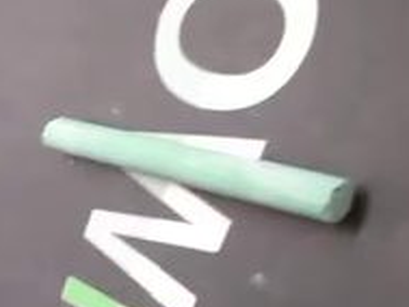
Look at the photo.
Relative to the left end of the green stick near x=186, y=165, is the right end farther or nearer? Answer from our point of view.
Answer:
nearer
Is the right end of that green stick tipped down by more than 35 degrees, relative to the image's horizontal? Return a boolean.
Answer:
false
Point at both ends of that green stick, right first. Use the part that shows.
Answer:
x=349, y=207 and x=44, y=129
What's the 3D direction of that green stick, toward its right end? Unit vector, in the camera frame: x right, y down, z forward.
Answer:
[0.82, 0.25, -0.51]
